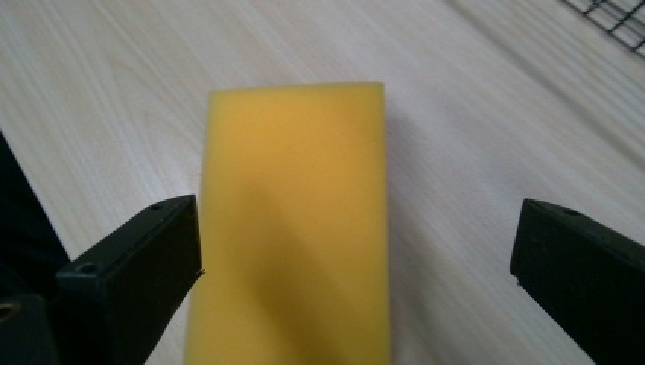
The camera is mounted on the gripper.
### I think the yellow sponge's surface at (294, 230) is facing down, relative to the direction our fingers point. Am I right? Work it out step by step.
Normal (right, down, forward): x=-0.12, y=-0.22, z=-0.97
Fingers: x=-0.01, y=-0.31, z=0.95
Result: no

